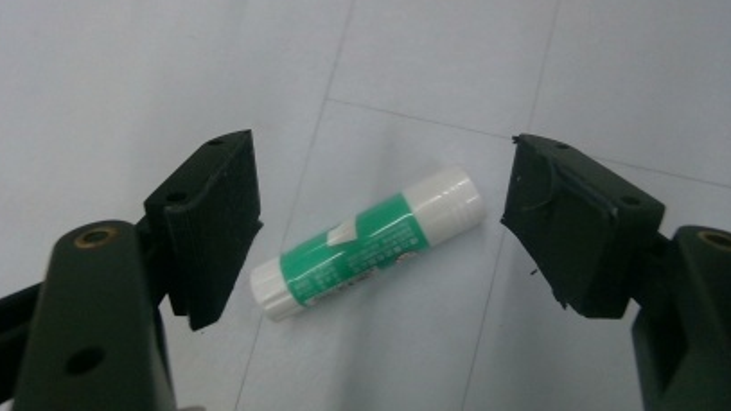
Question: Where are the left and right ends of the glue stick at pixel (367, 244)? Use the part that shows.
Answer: (256, 299) and (477, 191)

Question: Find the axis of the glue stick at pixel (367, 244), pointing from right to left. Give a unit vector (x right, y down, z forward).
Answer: (-0.90, 0.44, 0.05)

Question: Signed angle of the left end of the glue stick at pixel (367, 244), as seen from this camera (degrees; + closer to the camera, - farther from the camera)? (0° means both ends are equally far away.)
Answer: -5

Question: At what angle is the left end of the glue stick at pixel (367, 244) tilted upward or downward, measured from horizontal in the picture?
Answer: Downward by 26 degrees.

